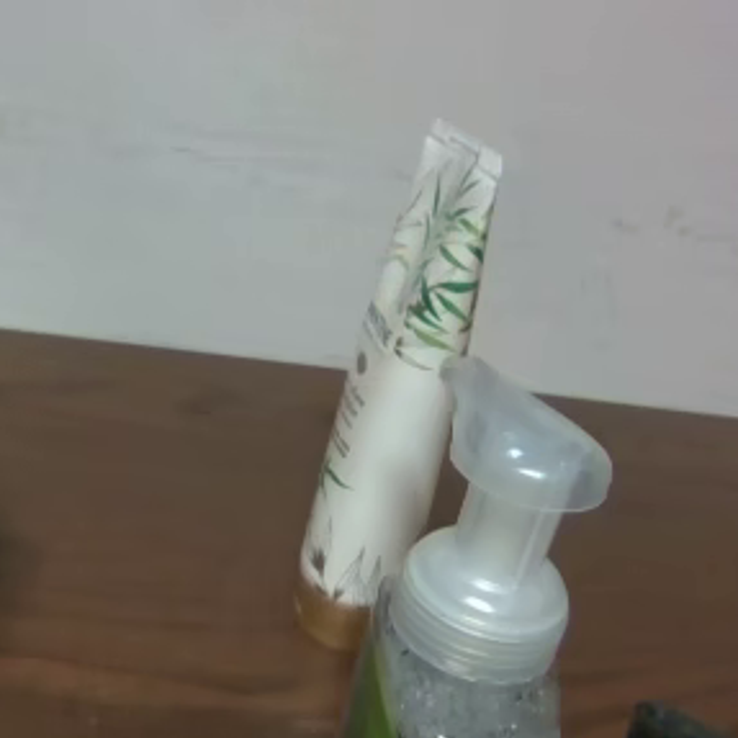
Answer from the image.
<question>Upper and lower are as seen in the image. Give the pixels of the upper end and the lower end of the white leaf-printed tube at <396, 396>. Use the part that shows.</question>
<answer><473, 128> and <325, 644></answer>
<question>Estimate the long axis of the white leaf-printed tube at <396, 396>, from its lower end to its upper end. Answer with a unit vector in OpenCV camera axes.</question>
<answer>[0.23, -0.92, -0.32]</answer>
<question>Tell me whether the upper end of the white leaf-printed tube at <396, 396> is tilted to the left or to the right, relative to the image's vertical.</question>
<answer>to the right</answer>
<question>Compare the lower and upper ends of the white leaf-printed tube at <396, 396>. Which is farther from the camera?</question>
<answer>the lower end</answer>
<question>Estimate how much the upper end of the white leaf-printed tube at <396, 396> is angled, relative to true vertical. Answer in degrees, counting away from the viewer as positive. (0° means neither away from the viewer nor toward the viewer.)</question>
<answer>4</answer>
